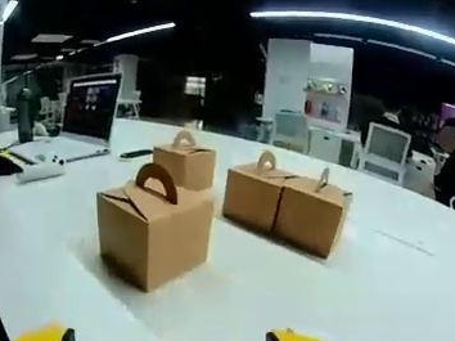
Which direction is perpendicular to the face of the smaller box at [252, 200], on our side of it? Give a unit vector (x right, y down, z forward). (-0.55, 0.16, -0.82)
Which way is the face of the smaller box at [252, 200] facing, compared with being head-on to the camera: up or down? Down
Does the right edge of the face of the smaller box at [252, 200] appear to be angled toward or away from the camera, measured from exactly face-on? Toward
